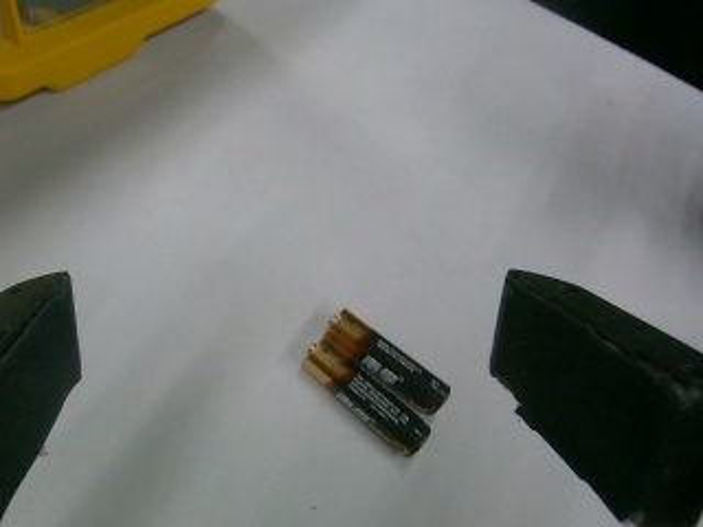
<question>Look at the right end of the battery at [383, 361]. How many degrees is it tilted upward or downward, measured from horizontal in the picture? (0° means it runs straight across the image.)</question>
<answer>downward by 36 degrees</answer>
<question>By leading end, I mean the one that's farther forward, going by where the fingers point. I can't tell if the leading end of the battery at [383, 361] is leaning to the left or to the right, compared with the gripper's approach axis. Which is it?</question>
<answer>to the left</answer>
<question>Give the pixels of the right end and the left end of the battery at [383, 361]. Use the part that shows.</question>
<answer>[442, 404] and [329, 321]</answer>
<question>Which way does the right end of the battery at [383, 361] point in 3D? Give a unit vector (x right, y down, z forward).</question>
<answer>[0.81, 0.59, 0.00]</answer>
